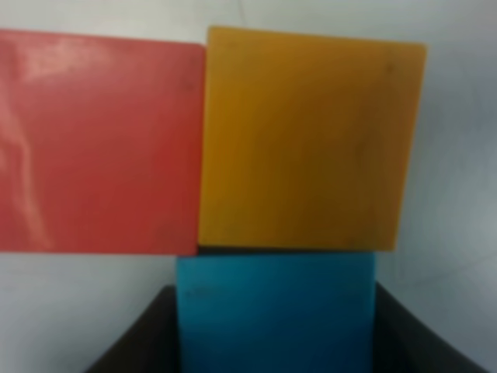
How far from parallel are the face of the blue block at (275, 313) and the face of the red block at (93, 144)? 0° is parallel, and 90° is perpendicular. 3°
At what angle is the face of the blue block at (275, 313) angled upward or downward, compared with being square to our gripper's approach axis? Up by 14°
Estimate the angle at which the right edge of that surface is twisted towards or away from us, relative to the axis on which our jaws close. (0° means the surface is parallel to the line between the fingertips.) Away by 2°
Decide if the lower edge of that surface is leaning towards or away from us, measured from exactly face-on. Away
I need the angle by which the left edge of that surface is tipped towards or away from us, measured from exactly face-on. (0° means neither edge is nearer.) Towards by 8°
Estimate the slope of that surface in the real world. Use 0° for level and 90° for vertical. 4°
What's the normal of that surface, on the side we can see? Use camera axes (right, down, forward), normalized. [0.07, 0.14, -0.99]
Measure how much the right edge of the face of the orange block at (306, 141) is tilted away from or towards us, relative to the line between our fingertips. Away by 1°
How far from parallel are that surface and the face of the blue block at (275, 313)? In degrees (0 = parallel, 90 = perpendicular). 3°
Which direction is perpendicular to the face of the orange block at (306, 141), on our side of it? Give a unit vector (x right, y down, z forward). [0.05, 0.19, -0.98]
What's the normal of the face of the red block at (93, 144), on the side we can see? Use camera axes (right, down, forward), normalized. [0.04, 0.19, -0.98]
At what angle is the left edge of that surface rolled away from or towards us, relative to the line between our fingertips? Towards by 1°
